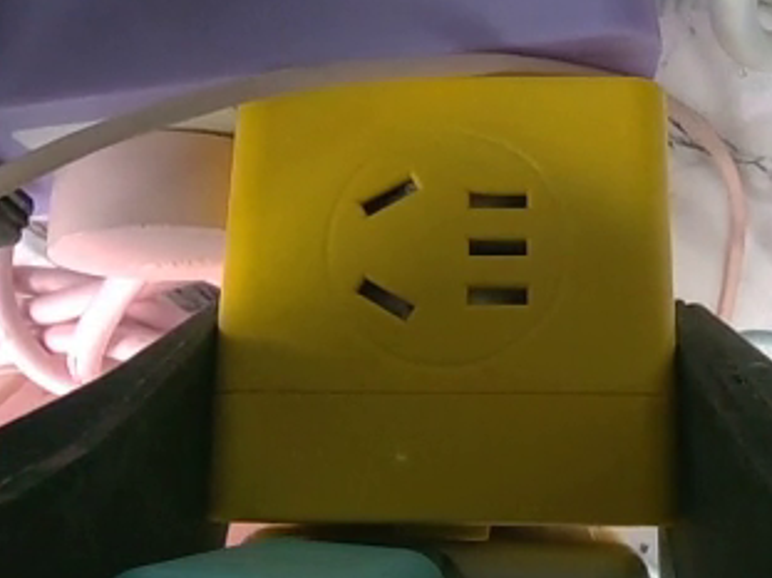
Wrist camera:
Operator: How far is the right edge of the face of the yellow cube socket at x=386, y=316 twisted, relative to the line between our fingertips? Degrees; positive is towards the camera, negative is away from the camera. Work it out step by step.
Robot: Normal (right, down, forward): x=-0.13, y=-0.17, z=-0.98
Line between the fingertips: x=0.99, y=0.00, z=-0.13
Result: 1
